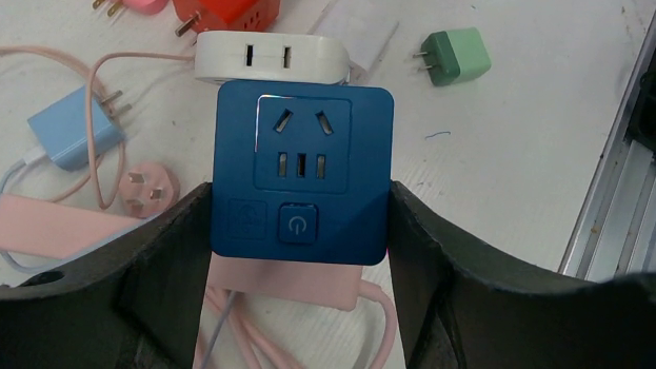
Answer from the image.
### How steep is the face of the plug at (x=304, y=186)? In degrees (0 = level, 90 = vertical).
18°.

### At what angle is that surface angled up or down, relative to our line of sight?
3° down.

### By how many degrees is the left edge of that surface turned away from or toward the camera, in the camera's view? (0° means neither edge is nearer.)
6° away.

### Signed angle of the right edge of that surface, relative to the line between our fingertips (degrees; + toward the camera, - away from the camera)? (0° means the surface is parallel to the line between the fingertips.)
4

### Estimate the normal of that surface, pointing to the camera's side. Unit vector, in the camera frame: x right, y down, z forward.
[-0.05, 0.06, -1.00]

